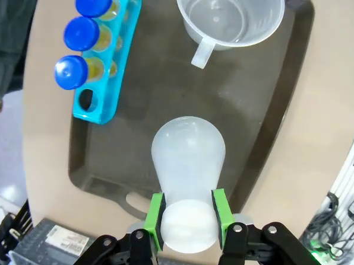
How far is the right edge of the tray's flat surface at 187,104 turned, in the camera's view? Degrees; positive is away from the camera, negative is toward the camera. 0
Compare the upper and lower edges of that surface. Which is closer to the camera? the upper edge
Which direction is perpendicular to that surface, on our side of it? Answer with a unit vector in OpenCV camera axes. x=-0.05, y=0.32, z=-0.95
